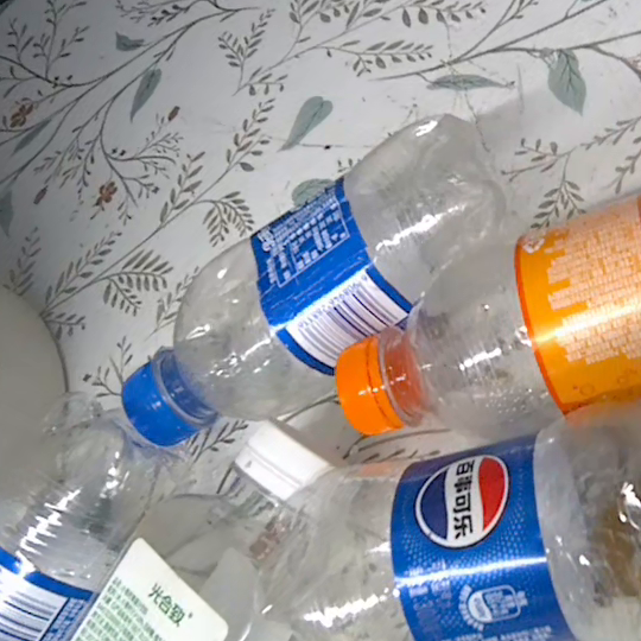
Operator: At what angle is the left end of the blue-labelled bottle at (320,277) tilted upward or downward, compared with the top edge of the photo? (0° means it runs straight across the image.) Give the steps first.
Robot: Ends: left (139,429); right (484,140)
Result: down by 40°
